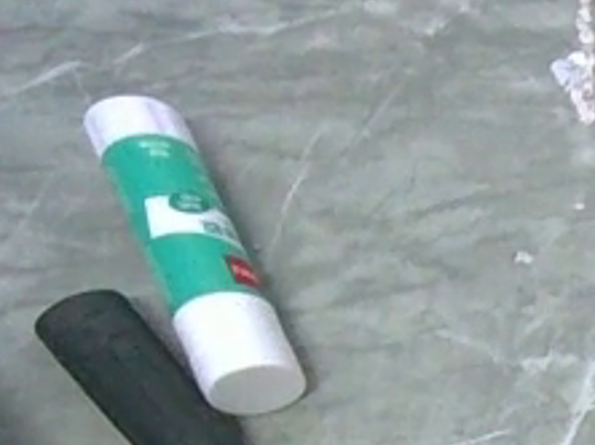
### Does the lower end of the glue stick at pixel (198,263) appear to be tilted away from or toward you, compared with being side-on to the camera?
toward

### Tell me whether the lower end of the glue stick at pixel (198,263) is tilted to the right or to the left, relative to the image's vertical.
right

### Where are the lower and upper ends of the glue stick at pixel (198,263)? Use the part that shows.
(269,411) and (117,97)

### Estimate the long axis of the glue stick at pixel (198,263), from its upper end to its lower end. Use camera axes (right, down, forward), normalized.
[0.26, 0.72, -0.64]

